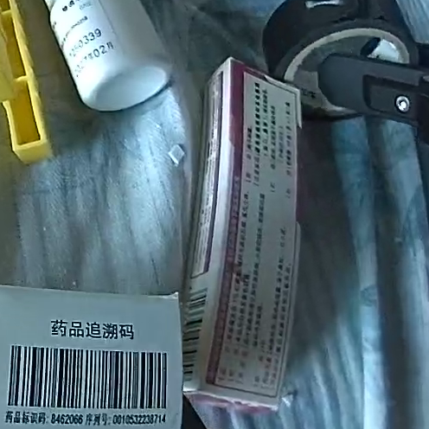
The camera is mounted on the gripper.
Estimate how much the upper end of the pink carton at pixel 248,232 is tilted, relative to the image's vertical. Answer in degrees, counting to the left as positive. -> -4
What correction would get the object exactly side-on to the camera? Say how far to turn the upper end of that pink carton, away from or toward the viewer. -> turn it 23 degrees toward the viewer
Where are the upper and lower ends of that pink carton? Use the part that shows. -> 249,58 and 227,404
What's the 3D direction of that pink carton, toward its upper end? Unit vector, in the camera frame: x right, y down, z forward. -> (0.07, -0.92, 0.39)
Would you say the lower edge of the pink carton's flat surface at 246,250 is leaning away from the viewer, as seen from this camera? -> no
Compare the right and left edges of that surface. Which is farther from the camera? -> the right edge
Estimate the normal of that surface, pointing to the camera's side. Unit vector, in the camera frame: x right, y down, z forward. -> (0.51, -0.30, -0.81)
